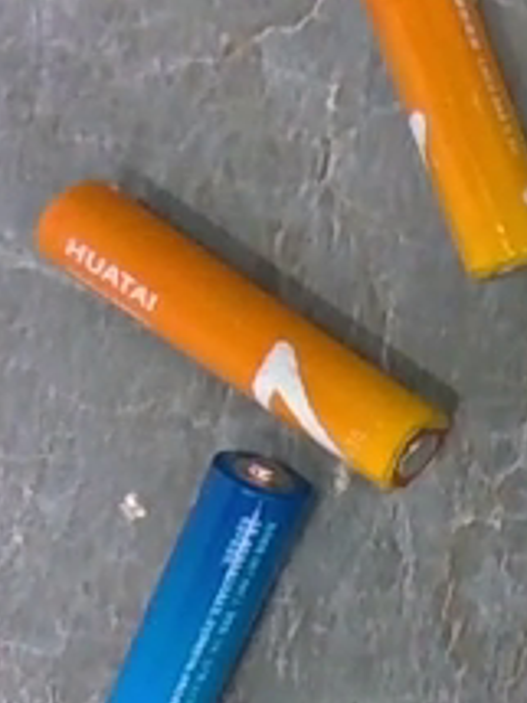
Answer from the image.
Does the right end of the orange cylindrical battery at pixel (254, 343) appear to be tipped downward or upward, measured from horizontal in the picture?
Down

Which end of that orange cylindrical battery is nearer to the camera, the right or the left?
Right

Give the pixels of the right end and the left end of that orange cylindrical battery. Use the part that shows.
(426, 462) and (52, 202)

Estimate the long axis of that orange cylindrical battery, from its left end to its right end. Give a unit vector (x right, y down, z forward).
[0.73, 0.56, -0.40]

